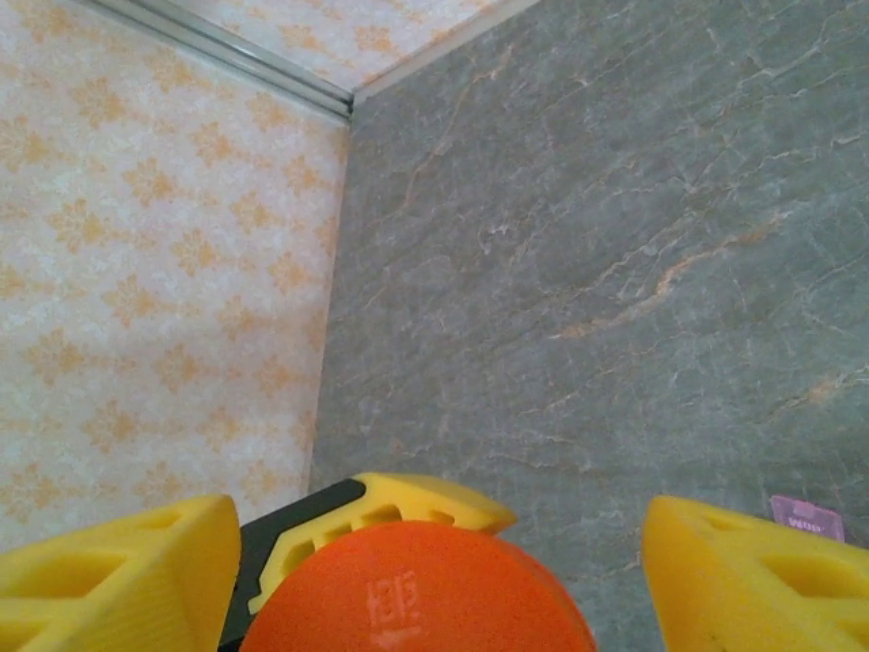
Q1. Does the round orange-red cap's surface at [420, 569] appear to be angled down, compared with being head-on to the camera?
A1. No

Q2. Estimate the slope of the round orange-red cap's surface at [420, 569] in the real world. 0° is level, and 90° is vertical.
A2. 39°

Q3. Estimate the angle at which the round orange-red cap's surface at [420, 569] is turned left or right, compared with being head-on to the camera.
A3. Left by 17°

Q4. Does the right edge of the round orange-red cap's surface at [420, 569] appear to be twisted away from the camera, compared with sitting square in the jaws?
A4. No

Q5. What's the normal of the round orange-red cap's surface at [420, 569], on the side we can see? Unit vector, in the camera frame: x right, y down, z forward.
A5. x=-0.26, y=-0.59, z=-0.76

